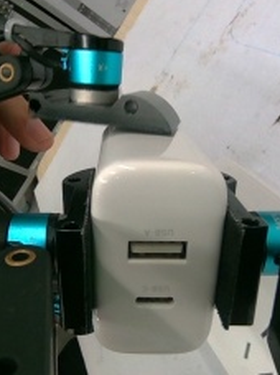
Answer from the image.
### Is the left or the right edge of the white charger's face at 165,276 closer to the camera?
left

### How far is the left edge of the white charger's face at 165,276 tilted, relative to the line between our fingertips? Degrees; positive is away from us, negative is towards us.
1

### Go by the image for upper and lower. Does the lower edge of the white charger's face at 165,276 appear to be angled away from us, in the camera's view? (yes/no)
yes

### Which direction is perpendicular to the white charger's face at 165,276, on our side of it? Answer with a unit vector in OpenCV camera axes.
x=0.07, y=0.32, z=-0.95

